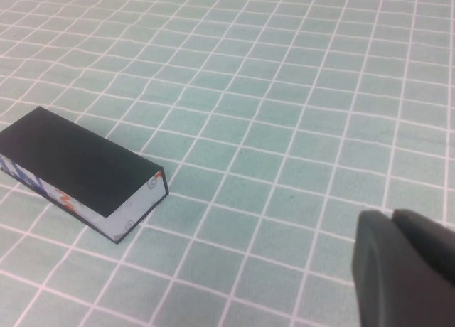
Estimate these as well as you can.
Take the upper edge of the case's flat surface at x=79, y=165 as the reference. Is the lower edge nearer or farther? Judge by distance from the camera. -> nearer
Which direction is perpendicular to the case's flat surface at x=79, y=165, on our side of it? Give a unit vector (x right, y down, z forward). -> [-0.06, -0.71, -0.71]
